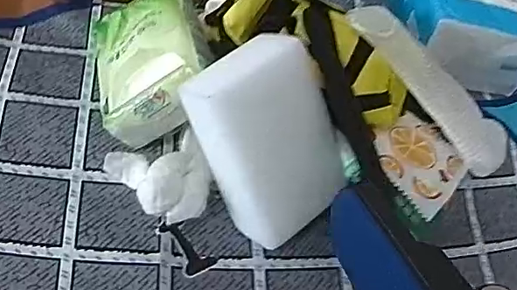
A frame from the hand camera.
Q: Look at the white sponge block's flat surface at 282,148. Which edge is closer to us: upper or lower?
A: upper
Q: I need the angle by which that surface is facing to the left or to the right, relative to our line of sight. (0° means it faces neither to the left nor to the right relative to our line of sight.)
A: 39° right
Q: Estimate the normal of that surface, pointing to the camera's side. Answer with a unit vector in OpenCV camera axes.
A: [0.57, 0.24, -0.78]
